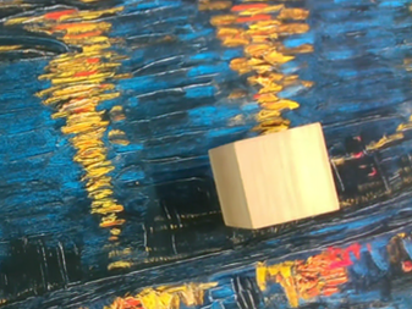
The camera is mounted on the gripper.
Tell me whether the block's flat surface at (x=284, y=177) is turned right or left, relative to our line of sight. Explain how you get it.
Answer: Normal (right, down, forward): x=0.27, y=-0.08, z=-0.96
Result: right
